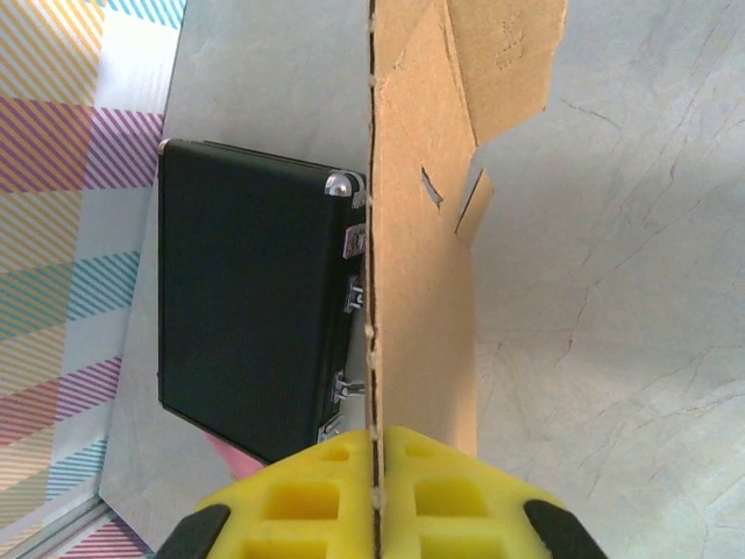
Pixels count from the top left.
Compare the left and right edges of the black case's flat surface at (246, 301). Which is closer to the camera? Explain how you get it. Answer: Normal (right, down, forward): (-0.44, 0.23, -0.87)
Result: right
